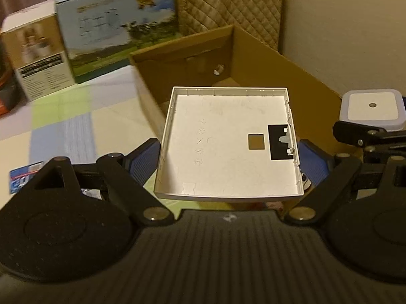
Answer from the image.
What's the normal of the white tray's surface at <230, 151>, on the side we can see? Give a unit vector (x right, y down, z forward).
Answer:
x=-0.08, y=-0.48, z=-0.87
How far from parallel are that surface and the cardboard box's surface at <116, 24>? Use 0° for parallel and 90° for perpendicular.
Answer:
86 deg
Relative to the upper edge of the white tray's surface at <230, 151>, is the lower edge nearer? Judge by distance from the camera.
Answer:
yep
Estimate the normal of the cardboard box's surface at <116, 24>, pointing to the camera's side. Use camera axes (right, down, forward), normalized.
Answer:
x=0.56, y=0.66, z=-0.50
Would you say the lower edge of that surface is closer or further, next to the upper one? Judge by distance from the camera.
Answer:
further
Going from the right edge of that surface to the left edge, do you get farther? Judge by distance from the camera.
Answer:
nope
